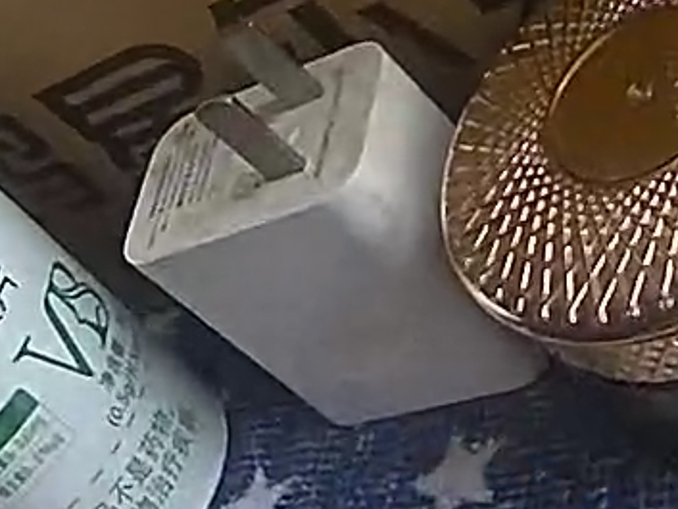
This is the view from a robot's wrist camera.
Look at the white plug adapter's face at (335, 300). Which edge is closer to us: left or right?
right

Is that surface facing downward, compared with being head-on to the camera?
yes

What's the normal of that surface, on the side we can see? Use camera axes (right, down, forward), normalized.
x=-0.18, y=0.79, z=-0.58

